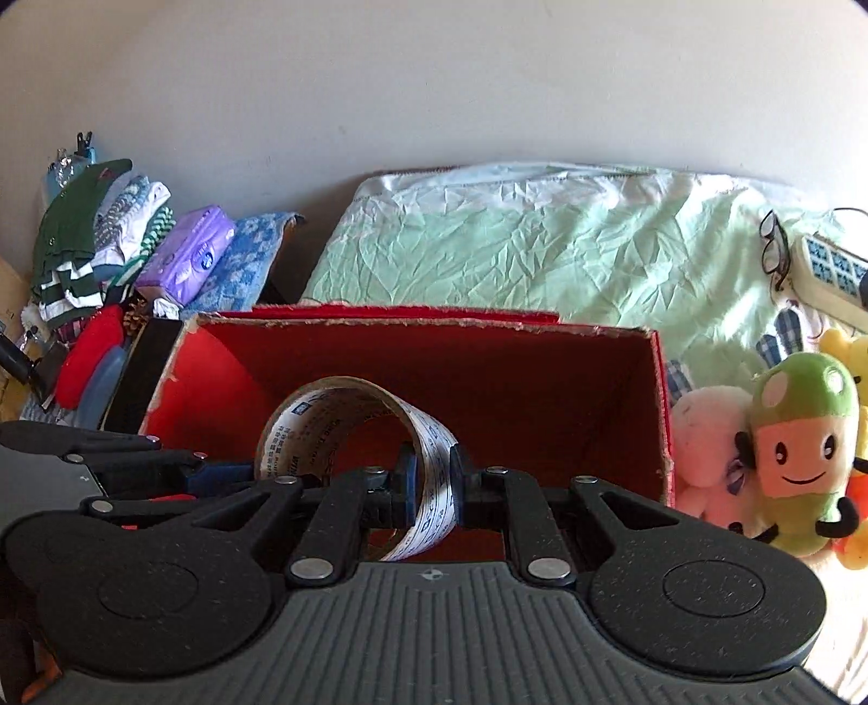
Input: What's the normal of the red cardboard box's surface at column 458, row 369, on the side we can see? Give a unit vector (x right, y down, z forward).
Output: (-0.18, 0.83, -0.53)
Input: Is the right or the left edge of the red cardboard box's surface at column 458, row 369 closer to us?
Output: Right.
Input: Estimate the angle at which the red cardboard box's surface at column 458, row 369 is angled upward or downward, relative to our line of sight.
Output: Down by 59°.
